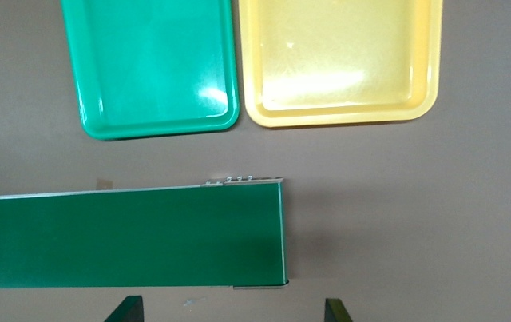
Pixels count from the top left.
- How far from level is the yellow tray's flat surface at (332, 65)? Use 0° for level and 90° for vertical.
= 0 degrees
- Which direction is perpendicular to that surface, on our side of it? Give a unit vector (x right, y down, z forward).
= x=-0.12, y=0.09, z=-0.99
